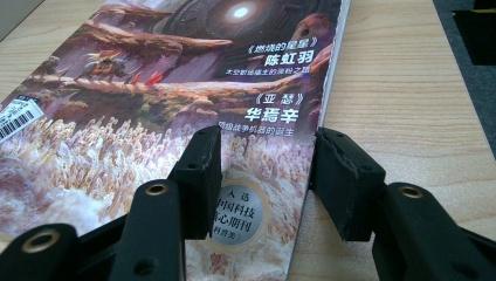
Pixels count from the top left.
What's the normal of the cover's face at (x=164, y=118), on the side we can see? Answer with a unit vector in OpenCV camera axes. [-0.18, -0.52, -0.83]
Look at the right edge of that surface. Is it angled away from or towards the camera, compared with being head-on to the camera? Towards
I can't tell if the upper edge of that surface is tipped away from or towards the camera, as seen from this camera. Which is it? Away
